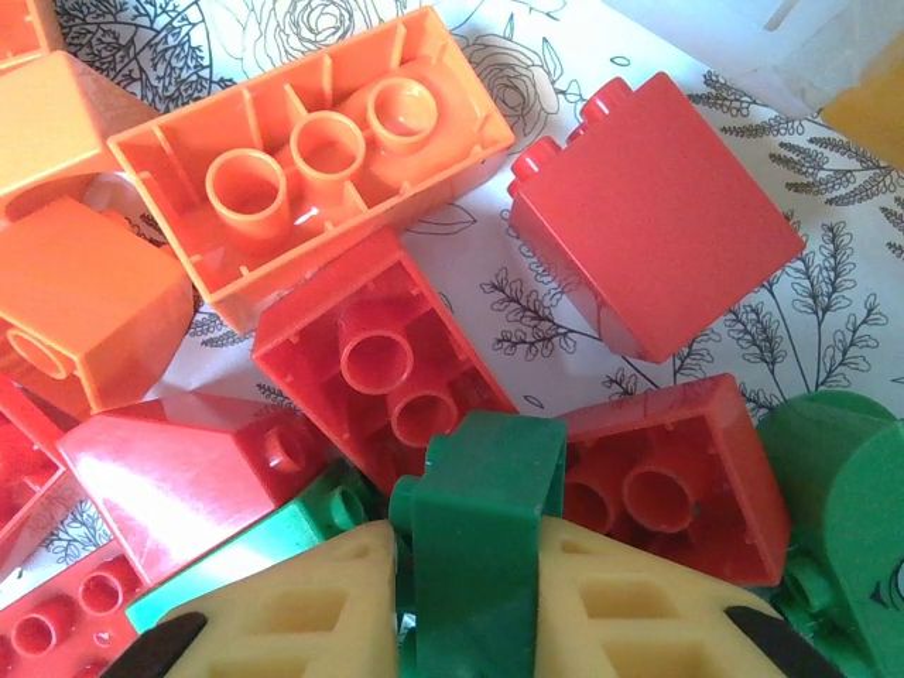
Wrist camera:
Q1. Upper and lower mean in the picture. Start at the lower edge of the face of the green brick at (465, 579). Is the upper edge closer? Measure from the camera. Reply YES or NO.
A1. YES

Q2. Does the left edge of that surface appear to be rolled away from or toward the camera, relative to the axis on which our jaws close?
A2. Away from the camera

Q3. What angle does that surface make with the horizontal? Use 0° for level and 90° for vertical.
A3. 17°

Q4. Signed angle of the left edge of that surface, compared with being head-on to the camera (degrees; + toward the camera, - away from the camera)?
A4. -17

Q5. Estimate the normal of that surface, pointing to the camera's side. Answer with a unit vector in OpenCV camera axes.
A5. [-0.26, 0.23, -0.94]

